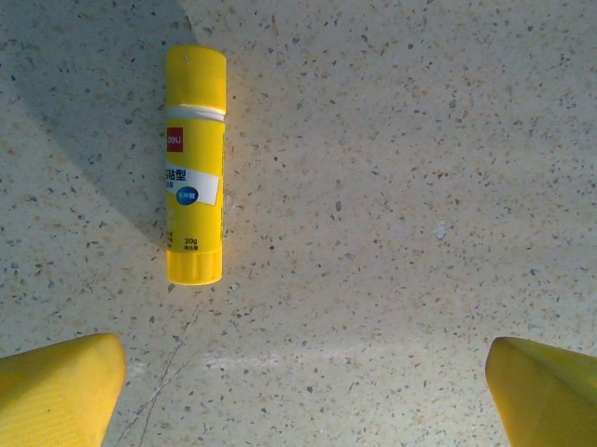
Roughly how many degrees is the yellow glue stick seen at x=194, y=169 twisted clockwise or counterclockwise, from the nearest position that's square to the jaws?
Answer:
0 degrees
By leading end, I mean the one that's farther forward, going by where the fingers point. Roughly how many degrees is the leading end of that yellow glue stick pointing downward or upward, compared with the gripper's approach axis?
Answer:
Up by 71 degrees
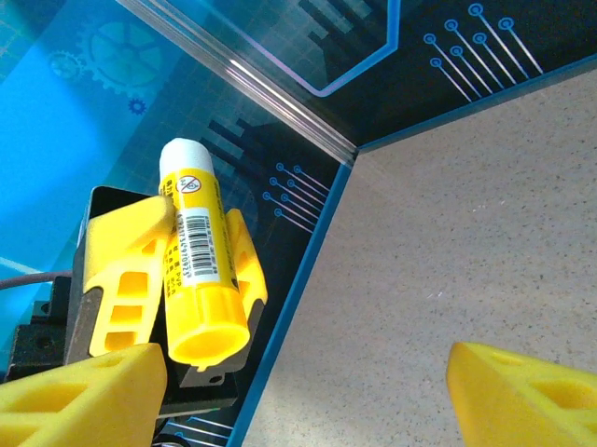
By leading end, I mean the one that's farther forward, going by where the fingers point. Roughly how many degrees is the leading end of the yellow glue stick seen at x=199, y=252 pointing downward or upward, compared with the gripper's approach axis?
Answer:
Up by 26 degrees
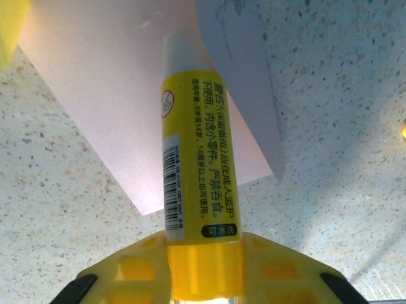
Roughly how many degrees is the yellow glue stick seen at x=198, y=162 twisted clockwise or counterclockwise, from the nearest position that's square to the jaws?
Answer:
CCW by 4 degrees
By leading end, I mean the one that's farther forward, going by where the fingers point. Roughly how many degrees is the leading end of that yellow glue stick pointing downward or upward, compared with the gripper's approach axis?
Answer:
Up by 53 degrees
